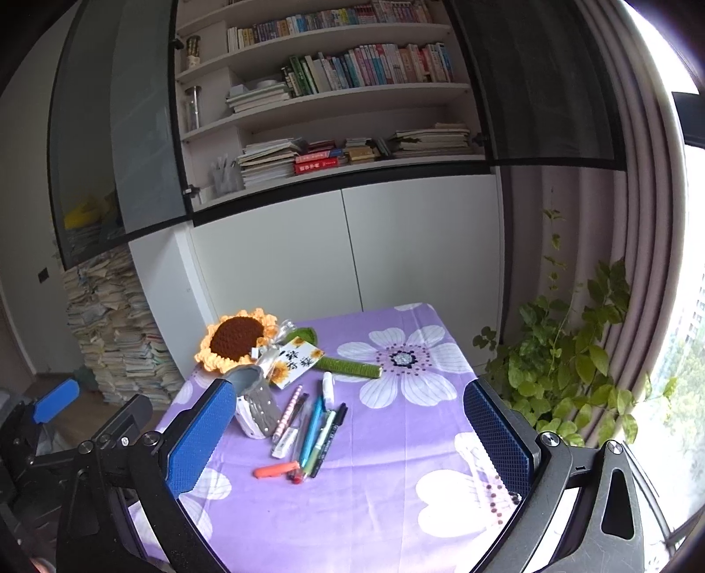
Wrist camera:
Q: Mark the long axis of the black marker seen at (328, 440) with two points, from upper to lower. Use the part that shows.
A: (345, 403) and (311, 477)
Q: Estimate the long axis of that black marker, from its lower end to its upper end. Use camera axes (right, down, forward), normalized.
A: x=0.29, y=-0.39, z=0.88
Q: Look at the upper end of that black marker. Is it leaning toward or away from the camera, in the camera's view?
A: away
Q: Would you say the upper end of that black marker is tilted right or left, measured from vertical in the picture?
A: right
